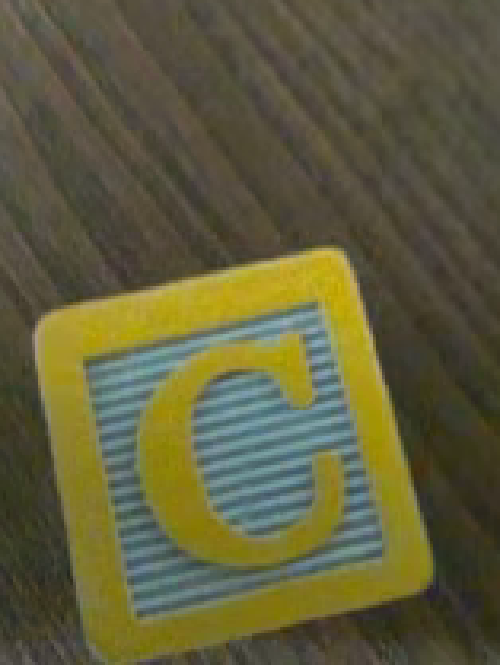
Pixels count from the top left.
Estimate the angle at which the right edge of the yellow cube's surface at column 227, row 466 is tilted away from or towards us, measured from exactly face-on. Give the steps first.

Normal (right, down, forward): (0.03, -0.09, -1.00)
Result: 1° away

